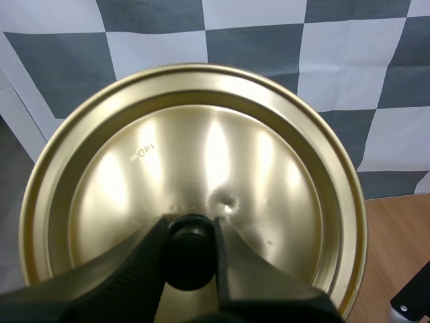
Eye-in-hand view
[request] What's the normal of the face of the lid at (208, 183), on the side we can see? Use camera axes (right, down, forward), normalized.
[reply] x=0.01, y=-0.05, z=-1.00
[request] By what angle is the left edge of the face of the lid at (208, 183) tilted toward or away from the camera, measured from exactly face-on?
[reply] 1 deg away.
